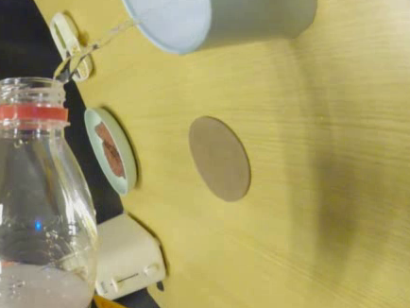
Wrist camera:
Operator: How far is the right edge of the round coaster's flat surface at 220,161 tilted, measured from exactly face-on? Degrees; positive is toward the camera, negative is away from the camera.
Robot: 54
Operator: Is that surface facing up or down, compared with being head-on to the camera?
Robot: Down.
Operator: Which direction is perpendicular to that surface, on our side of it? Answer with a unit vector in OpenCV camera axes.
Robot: x=-0.79, y=0.30, z=-0.53
